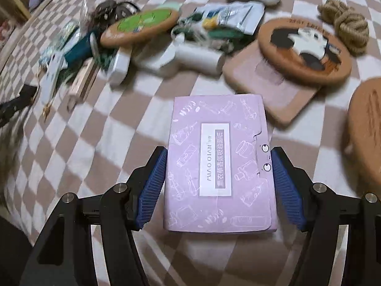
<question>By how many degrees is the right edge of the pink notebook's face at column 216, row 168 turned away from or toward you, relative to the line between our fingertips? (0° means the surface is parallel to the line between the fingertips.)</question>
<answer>toward by 4°</answer>
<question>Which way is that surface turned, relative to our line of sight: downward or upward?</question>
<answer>up</answer>
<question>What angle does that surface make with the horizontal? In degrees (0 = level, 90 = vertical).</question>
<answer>9°</answer>
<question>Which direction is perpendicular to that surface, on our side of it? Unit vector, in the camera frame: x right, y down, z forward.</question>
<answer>x=-0.20, y=-0.39, z=-0.90</answer>
